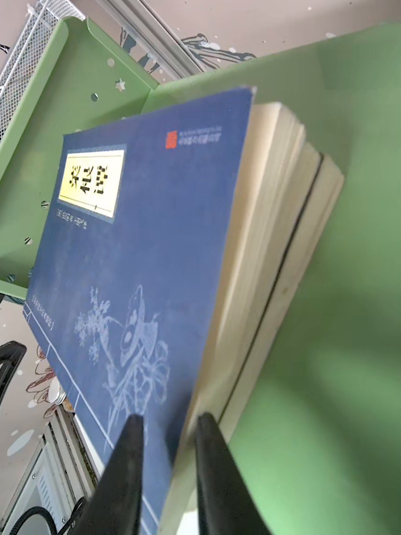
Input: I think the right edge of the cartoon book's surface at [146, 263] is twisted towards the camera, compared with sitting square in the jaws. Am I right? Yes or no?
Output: yes
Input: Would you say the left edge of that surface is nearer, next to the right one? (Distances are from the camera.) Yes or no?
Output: no
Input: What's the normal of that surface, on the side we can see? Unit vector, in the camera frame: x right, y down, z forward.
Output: x=-0.73, y=-0.11, z=-0.67
